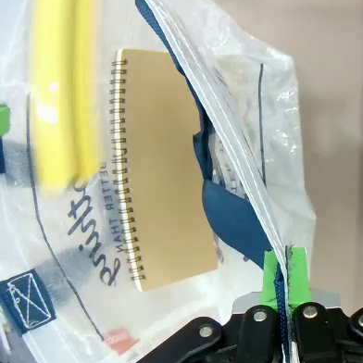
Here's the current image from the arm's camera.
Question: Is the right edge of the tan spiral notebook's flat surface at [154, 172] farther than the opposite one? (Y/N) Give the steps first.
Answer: Normal (right, down, forward): x=0.41, y=0.06, z=-0.91
Result: Y

